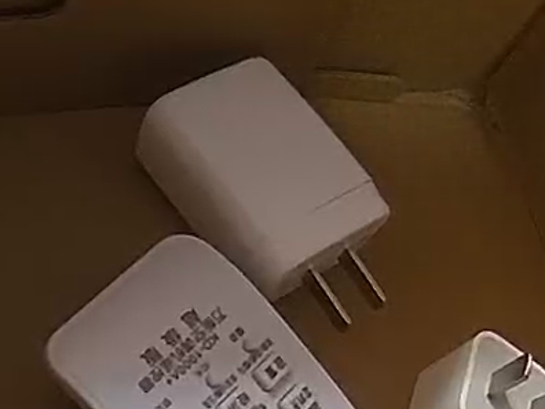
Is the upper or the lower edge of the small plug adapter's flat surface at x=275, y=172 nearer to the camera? the lower edge
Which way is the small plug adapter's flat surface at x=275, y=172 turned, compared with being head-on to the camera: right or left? right
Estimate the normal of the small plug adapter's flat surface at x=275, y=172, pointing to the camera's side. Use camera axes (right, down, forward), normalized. [0.32, -0.46, -0.83]
